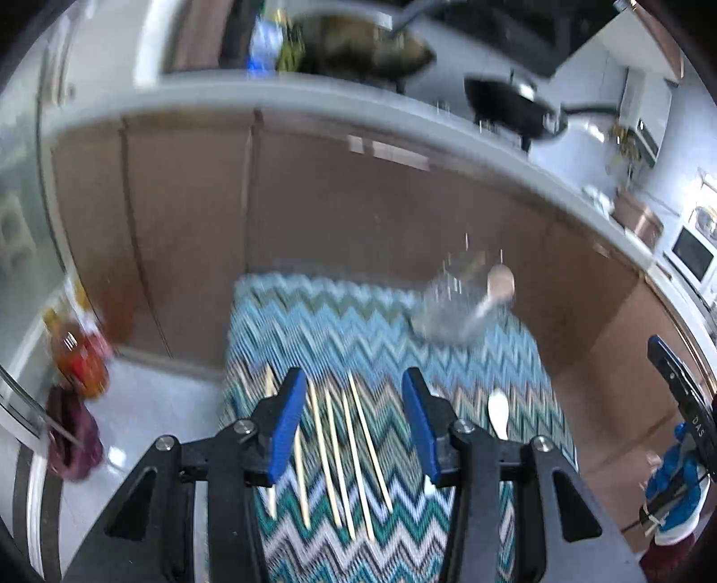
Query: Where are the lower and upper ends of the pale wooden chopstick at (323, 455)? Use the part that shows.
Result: (339, 528) and (311, 379)
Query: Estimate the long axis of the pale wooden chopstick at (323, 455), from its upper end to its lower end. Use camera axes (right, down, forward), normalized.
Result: [0.22, 0.66, -0.72]
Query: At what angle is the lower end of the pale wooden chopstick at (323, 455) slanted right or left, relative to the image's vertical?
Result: right by 11 deg
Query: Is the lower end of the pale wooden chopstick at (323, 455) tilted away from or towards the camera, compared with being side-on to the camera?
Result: towards the camera
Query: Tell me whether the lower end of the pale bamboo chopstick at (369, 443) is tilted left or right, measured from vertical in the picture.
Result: right
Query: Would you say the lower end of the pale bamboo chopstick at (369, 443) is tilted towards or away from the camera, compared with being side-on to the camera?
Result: towards the camera
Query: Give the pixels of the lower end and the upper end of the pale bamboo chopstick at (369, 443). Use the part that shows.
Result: (391, 512) and (348, 371)
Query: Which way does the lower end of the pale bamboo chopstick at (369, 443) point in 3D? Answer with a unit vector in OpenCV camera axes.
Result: [0.26, 0.67, -0.70]
